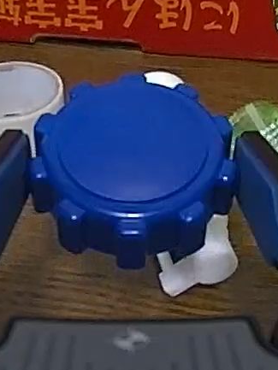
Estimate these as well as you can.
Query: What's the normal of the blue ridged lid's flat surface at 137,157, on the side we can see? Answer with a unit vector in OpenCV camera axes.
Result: x=0.06, y=-0.56, z=-0.83
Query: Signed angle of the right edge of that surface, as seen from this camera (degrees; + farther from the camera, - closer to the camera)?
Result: 4
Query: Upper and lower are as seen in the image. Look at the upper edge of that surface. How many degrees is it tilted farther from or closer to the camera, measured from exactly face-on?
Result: 37 deg farther from the camera
